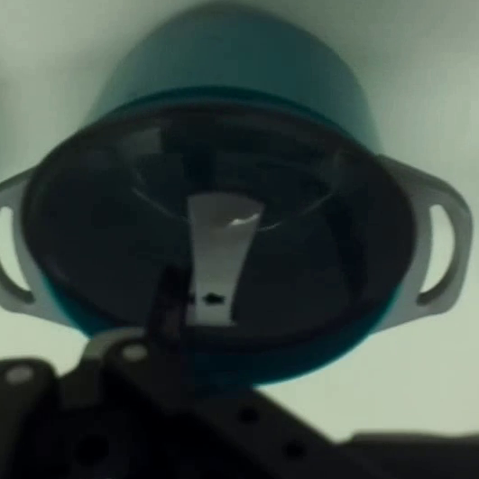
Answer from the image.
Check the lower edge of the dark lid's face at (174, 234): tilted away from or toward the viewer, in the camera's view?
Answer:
away
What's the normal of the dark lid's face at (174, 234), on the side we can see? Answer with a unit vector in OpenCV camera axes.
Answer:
x=-0.03, y=0.65, z=-0.76
